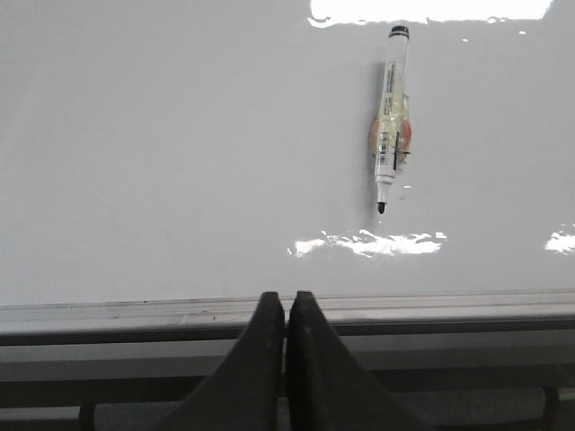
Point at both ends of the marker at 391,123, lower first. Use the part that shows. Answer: 384,213 and 398,26
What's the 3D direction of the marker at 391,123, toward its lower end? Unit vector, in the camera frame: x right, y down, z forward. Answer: x=-0.11, y=0.99, z=-0.11
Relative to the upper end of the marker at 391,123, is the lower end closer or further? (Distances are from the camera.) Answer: closer
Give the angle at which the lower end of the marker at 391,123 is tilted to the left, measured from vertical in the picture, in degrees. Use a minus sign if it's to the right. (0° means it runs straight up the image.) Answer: 4
